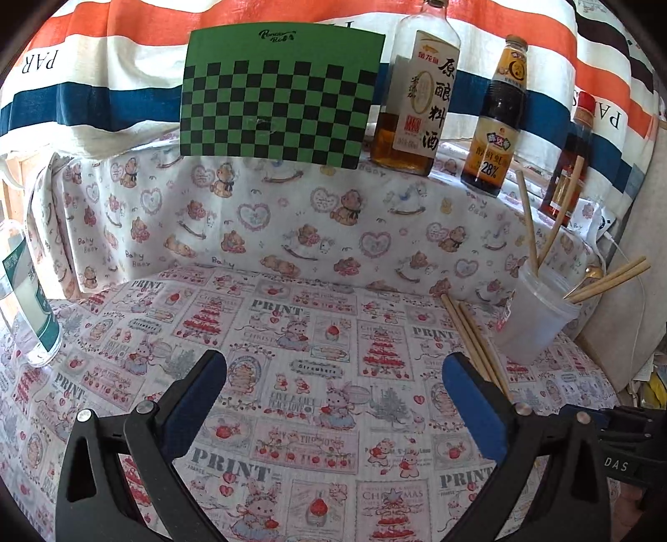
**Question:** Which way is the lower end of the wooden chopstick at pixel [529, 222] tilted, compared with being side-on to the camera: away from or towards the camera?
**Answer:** away from the camera

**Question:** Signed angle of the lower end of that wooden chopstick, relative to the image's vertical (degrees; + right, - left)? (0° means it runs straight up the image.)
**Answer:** 9

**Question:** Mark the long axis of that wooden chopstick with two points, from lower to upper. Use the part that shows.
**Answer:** [534, 276] and [518, 170]

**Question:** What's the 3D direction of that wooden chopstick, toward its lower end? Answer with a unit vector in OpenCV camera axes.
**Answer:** [0.45, 0.81, 0.37]

